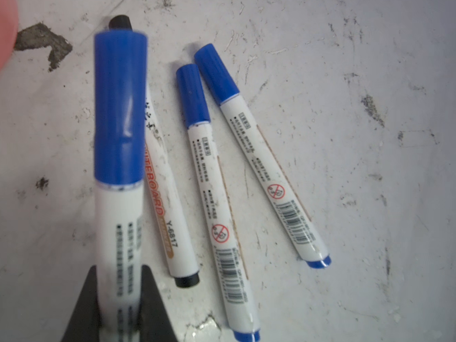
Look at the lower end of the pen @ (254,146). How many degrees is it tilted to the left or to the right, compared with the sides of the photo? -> 28 degrees to the right.
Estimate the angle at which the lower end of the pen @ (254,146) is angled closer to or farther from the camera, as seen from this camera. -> 7 degrees farther from the camera.
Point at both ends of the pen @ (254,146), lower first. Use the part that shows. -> (320,268) and (201,47)
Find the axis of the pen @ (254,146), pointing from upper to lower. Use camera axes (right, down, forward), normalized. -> (0.44, 0.89, 0.15)
